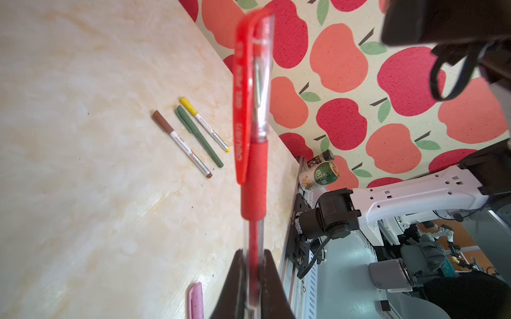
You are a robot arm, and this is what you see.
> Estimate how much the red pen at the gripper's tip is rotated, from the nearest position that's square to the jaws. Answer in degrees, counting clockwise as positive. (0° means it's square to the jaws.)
-1
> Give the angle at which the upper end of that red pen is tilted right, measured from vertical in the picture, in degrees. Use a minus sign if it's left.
-1
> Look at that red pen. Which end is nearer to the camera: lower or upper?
Upper
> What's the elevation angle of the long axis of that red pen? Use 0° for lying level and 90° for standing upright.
37°
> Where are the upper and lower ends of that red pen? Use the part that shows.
(249, 9) and (254, 317)
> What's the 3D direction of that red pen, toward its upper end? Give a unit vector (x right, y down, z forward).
[-0.01, -0.94, -0.33]
